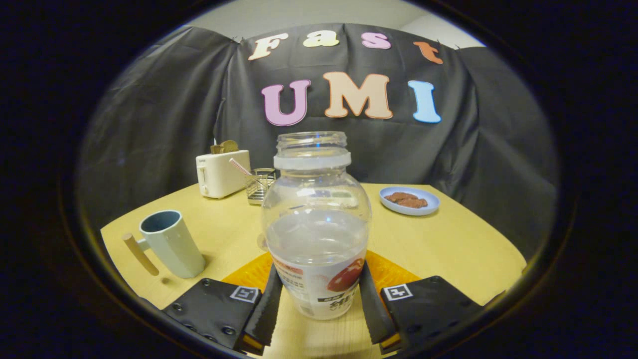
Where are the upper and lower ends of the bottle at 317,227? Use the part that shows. 310,132 and 326,319
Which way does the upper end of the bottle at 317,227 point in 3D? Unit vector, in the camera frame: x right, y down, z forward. (-0.06, -1.00, 0.01)
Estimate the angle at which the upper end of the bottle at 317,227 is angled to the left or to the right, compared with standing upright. to the left by 3°
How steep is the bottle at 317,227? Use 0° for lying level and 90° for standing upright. 72°
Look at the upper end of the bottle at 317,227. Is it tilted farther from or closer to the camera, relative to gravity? farther from the camera
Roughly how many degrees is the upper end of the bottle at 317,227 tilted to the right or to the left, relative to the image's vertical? to the left by 5°
